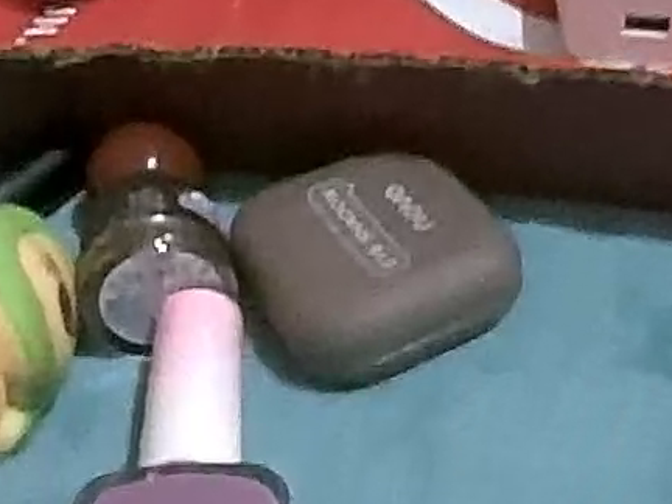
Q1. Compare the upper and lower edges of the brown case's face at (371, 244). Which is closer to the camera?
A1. The lower edge

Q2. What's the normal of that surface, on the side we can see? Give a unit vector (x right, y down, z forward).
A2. (-0.07, -0.71, -0.70)

